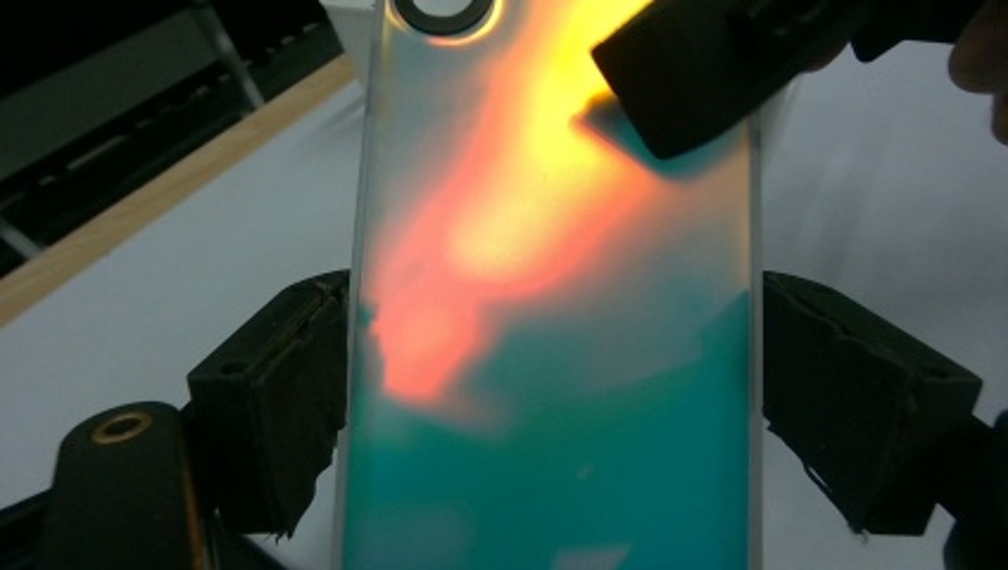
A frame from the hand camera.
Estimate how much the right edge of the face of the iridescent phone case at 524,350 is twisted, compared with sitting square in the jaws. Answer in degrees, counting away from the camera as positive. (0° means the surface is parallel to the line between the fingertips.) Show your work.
Normal (right, down, forward): (-0.01, -0.09, -1.00)
Line between the fingertips: (1.00, 0.00, 0.00)
Result: -1

